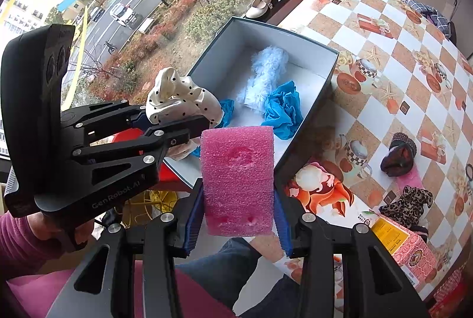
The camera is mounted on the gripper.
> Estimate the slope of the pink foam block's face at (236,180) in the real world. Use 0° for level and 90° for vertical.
13°
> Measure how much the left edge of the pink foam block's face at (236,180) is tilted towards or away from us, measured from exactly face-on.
Away from us by 8°
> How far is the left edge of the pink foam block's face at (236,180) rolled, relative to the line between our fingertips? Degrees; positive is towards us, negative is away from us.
-8
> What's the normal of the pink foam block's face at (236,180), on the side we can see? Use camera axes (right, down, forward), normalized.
x=-0.14, y=0.06, z=-0.99
